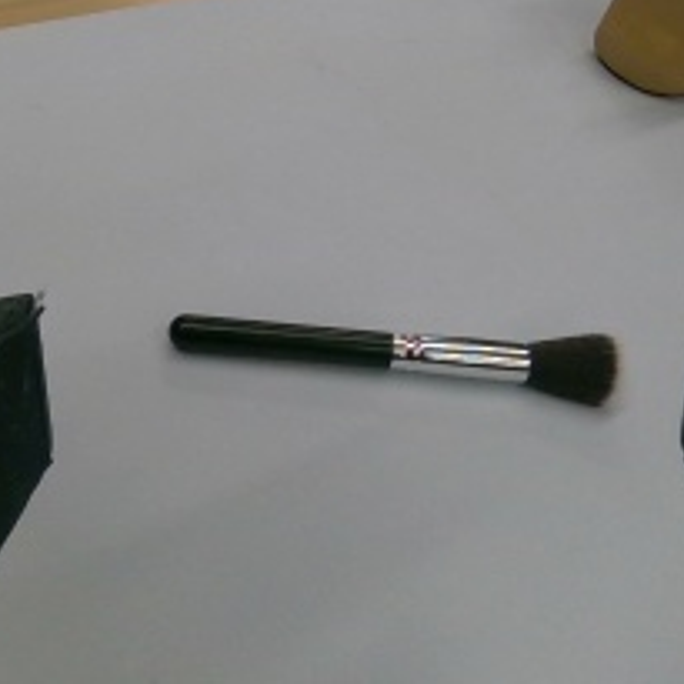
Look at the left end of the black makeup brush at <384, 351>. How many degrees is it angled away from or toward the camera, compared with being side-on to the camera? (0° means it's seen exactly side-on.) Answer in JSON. {"direction": "toward", "degrees": 7}
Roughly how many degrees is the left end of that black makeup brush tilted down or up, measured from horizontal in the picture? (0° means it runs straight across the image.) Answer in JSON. {"direction": "up", "degrees": 6}
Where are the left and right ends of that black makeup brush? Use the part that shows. <171, 330> and <615, 373>
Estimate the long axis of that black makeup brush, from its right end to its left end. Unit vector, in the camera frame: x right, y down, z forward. x=-0.99, y=-0.09, z=-0.05
